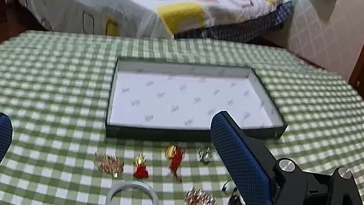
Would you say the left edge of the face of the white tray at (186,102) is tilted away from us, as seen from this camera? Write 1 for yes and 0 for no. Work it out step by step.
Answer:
Normal (right, down, forward): x=0.18, y=-0.76, z=-0.63
Result: 0
